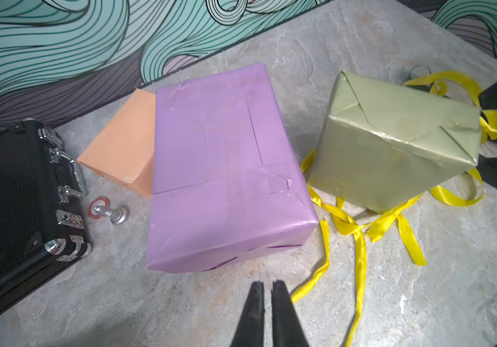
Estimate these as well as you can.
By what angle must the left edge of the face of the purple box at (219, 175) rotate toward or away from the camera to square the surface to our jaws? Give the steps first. Normal (right, down, forward): (-0.16, -0.44, -0.88)
Line between the fingertips: (1.00, -0.01, -0.09)
Result: turn it 4° toward the camera
